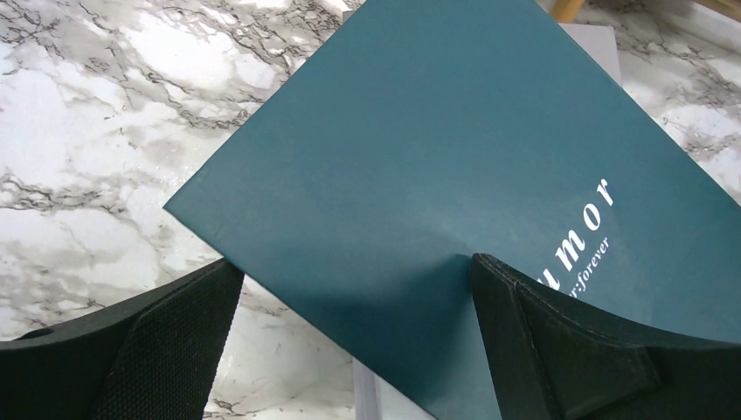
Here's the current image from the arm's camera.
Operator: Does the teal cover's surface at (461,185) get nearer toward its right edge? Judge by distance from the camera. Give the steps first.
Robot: Normal (right, down, forward): (0.23, -0.12, -0.97)
Result: No
